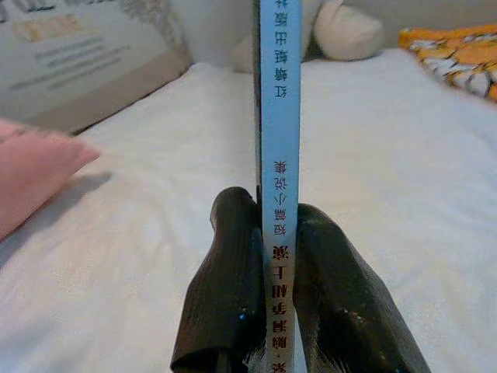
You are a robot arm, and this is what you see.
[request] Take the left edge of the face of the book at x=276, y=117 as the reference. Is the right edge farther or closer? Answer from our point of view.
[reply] Farther.
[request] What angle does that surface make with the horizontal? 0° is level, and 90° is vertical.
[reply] 72°.
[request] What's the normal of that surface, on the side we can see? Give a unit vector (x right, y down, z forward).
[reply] x=0.10, y=0.24, z=-0.97
